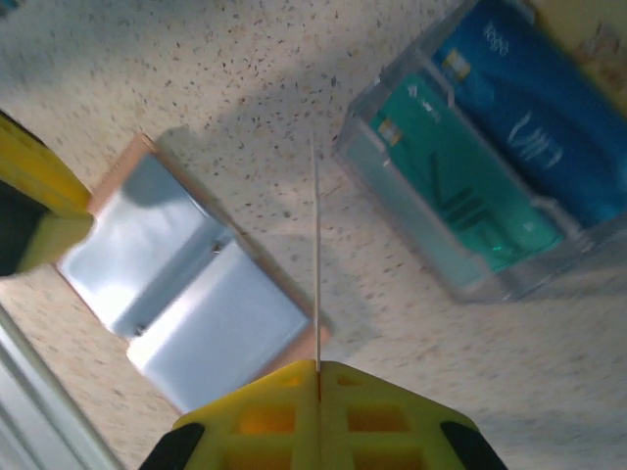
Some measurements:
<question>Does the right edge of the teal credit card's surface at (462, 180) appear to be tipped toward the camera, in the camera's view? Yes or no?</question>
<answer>Yes.</answer>
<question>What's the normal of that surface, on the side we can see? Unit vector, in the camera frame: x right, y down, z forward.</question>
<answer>[-0.66, 0.46, -0.59]</answer>
